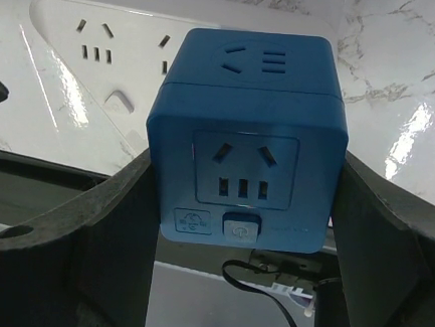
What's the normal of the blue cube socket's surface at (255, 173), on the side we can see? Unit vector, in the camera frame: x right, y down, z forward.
x=-0.12, y=0.66, z=-0.74
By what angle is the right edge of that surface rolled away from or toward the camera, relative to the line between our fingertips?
3° toward the camera.
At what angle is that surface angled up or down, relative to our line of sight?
43° down.
